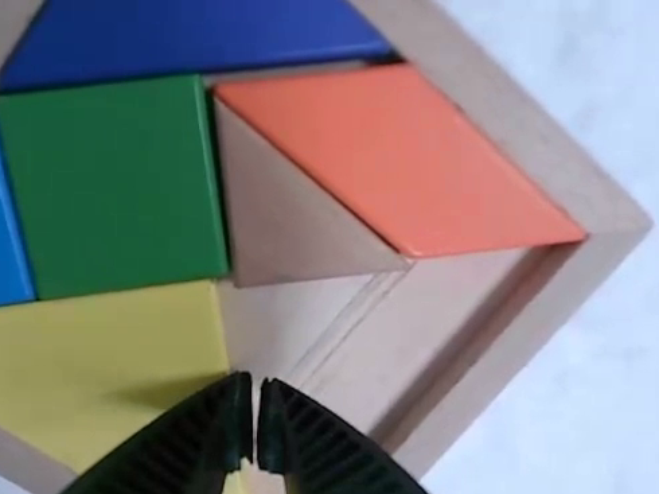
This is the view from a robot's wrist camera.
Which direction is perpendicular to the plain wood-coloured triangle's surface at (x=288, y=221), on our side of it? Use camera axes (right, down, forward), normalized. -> [0.16, 0.20, -0.97]
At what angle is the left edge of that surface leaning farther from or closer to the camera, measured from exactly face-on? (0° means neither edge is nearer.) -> 5 degrees closer
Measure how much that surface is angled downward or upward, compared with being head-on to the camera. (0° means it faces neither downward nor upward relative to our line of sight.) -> 9 degrees down
